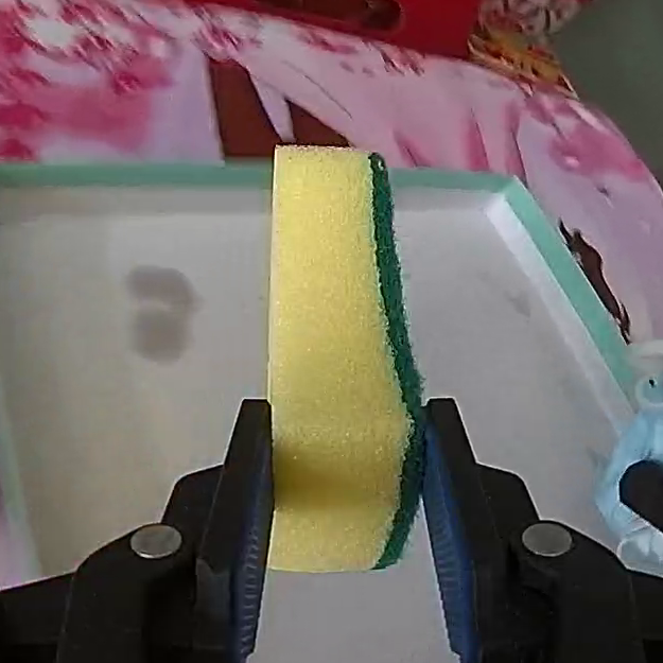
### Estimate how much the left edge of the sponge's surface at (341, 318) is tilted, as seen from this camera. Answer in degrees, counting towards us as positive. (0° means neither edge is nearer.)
2

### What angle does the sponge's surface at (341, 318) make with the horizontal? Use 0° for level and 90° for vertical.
24°

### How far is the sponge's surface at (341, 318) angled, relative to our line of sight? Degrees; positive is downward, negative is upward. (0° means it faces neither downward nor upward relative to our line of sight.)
-31

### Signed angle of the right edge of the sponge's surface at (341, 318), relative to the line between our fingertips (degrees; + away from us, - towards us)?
1

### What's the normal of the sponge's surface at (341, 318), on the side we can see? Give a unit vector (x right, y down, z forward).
[0.03, -0.50, -0.86]

